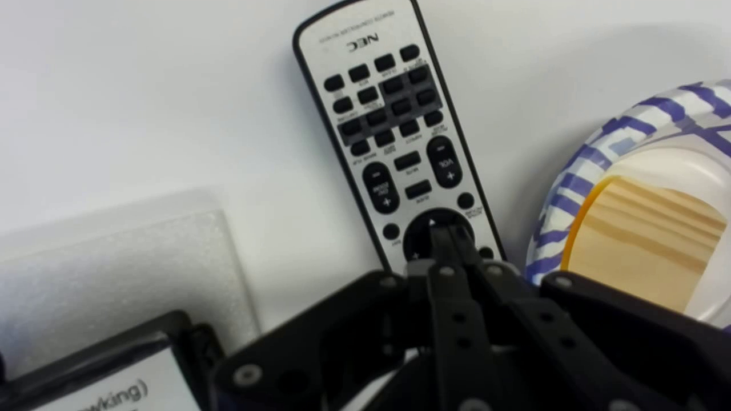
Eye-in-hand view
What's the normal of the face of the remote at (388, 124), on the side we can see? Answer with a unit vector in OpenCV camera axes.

x=0.09, y=0.18, z=-0.98

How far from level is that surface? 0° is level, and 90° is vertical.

4 degrees

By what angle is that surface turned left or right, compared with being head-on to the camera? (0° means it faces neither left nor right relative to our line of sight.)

right by 8 degrees

